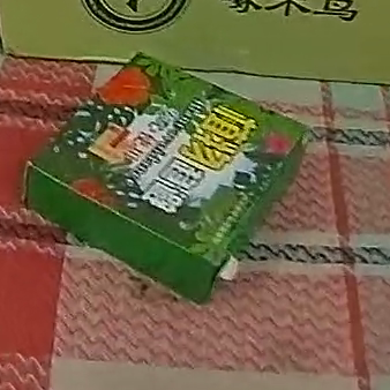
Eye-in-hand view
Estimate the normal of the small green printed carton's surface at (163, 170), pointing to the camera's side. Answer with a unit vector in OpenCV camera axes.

[0.10, -0.65, -0.76]

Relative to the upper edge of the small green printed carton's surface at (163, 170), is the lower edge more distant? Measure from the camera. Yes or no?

No

